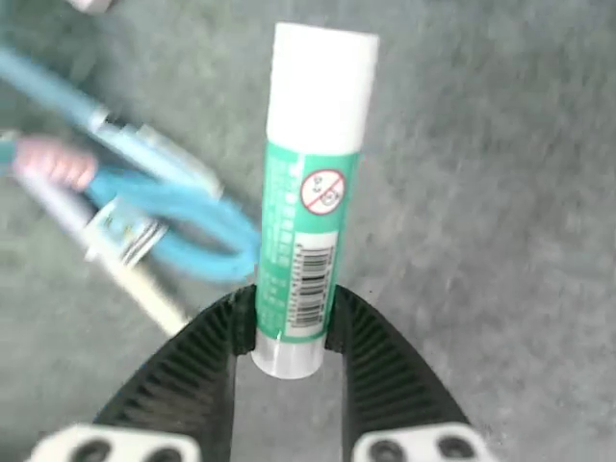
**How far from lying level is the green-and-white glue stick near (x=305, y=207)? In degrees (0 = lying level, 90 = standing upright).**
11°.

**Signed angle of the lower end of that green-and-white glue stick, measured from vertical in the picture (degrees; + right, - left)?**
-7

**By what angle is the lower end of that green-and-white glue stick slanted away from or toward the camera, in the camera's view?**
31° away.

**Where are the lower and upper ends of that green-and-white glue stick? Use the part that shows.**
(x=284, y=378) and (x=327, y=28)

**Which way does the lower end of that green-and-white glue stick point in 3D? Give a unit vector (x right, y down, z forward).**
(-0.11, 0.87, 0.49)

